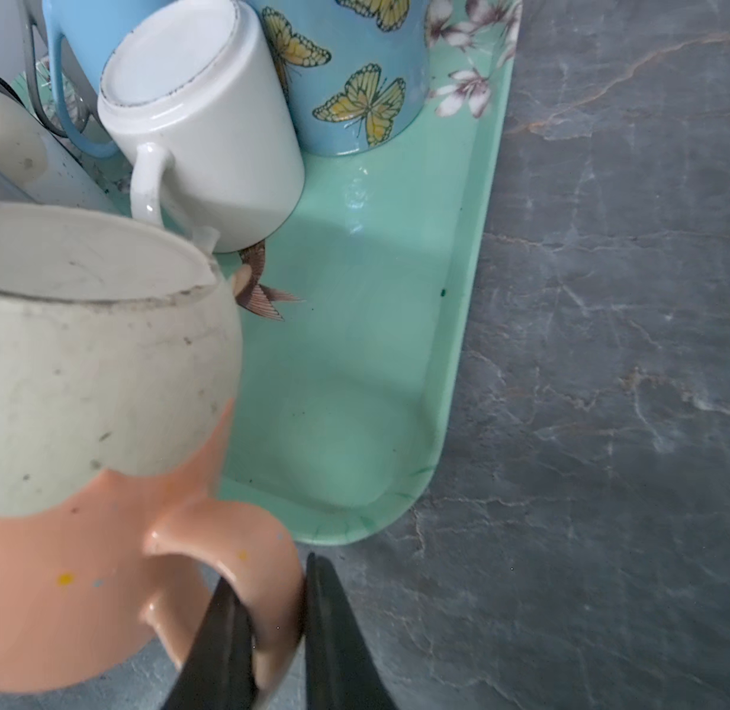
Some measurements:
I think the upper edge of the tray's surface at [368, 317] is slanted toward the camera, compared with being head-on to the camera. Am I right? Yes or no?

No.

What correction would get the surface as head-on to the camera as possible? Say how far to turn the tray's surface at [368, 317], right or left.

Turn it right by 9°.

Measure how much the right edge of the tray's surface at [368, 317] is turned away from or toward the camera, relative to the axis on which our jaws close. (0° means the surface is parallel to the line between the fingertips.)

Toward by 20°.

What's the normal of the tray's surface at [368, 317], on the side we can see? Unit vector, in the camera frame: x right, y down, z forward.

[-0.14, -0.41, -0.90]

